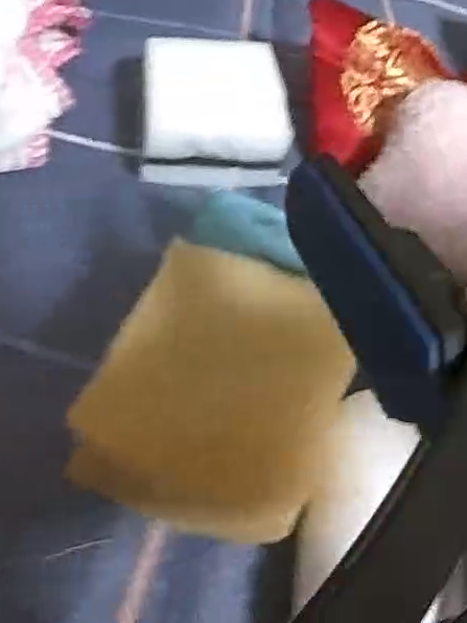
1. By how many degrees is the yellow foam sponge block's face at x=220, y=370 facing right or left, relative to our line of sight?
16 deg right
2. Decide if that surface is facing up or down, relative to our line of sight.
up
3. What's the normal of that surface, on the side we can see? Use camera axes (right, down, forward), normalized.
[0.25, -0.52, -0.82]
